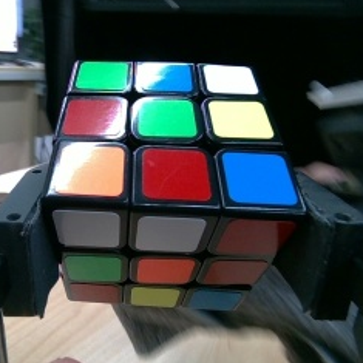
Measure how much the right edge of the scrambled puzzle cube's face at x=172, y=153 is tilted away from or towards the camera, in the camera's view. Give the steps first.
Normal (right, down, forward): x=0.14, y=-0.61, z=-0.78
Result: 9° away
